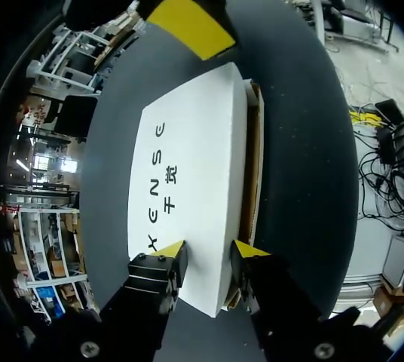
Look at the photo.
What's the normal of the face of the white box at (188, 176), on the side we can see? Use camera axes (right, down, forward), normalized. (-0.62, -0.08, -0.78)
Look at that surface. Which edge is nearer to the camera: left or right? Right.
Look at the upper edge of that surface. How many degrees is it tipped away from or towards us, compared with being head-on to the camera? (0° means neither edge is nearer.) Away by 8 degrees.
